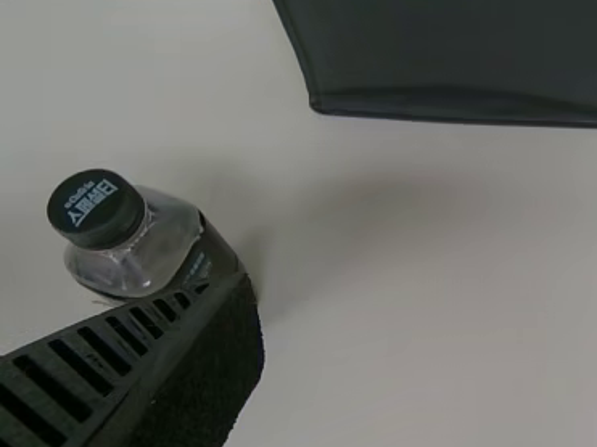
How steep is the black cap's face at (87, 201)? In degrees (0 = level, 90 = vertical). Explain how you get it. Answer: Normal (right, down, forward): [-0.23, -0.45, -0.86]
Up: [-0.26, -0.45, -0.85]
Result: 2 degrees.
